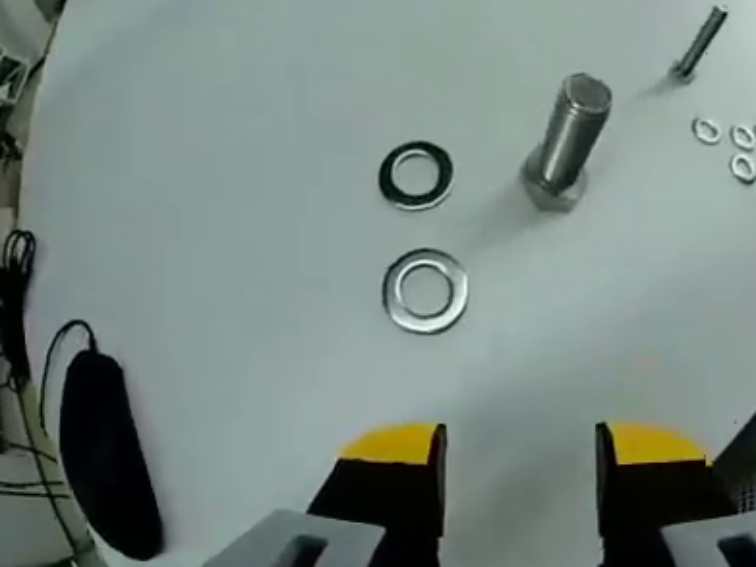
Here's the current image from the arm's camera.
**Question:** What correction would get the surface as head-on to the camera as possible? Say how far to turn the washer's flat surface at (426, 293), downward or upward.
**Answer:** Turn it down by 13 degrees

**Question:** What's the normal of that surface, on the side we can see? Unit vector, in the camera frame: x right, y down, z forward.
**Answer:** [-0.21, -0.24, -0.95]

